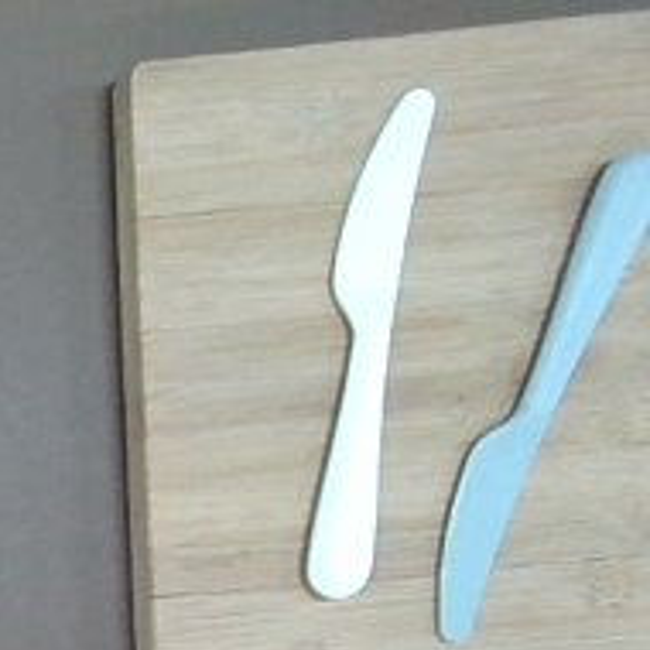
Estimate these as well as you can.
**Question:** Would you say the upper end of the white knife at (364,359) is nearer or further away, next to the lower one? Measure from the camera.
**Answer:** further away

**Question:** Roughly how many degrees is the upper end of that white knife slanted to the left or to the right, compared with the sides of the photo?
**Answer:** 6 degrees to the right

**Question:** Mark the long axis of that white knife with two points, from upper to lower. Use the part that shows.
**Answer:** (392,93) and (340,597)

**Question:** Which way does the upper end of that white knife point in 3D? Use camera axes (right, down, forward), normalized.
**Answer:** (0.01, -0.97, 0.22)

